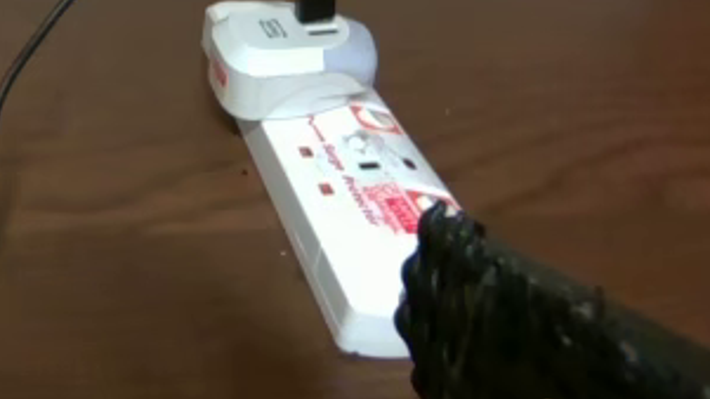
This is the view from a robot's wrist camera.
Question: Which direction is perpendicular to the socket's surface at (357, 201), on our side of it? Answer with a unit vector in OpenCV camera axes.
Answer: x=0.16, y=-0.74, z=-0.65

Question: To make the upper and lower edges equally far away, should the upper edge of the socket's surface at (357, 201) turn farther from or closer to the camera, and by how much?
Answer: Turn it 48 degrees closer to the camera

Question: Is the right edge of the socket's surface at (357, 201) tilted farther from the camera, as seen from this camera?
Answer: Yep

